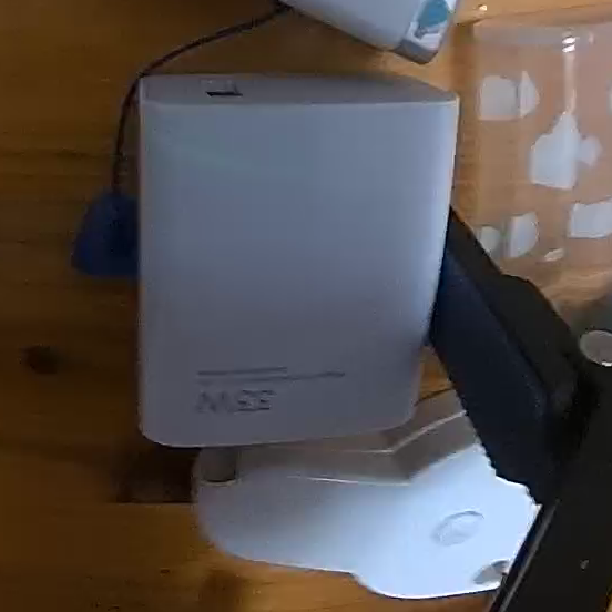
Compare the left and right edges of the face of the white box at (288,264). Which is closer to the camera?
left
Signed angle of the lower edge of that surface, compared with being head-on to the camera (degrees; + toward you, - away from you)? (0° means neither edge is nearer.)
-25
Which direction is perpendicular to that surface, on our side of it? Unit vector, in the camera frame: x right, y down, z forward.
(0.23, 0.47, -0.85)
